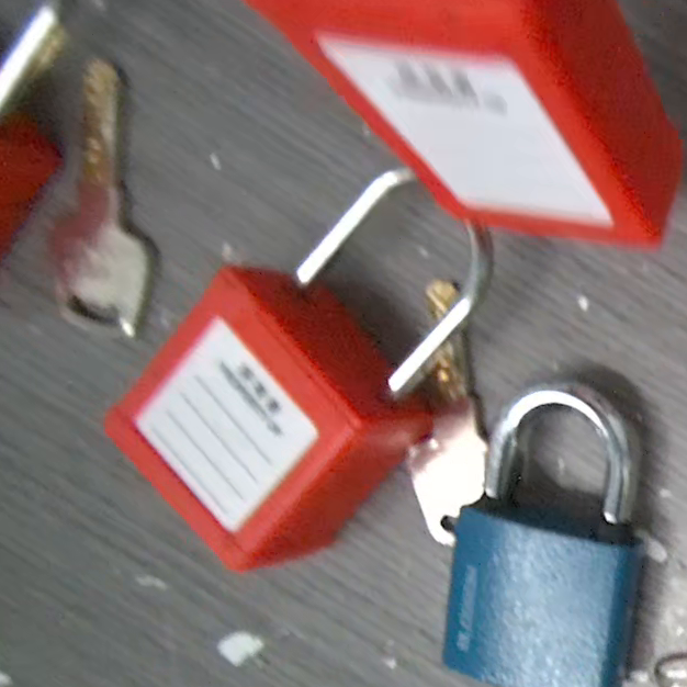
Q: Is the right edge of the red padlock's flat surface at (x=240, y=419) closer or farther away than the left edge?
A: closer
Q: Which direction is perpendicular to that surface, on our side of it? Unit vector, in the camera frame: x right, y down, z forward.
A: (-0.69, 0.02, -0.73)
